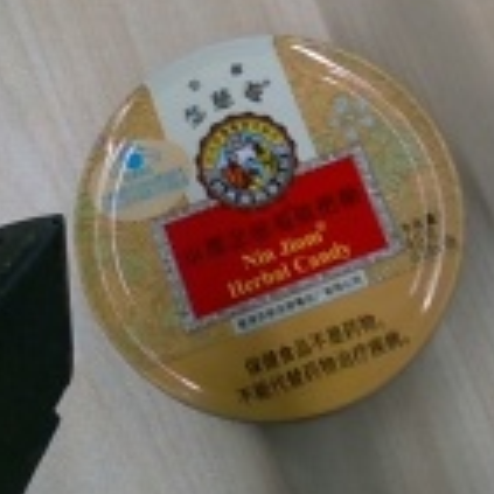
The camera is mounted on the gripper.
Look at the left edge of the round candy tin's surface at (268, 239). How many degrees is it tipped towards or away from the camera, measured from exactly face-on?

away from the camera by 2°

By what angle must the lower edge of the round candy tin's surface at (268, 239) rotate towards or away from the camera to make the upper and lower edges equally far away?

turn it away from the camera by 9°

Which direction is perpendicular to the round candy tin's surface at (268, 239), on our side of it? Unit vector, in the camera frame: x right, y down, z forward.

(-0.07, -0.15, -0.99)

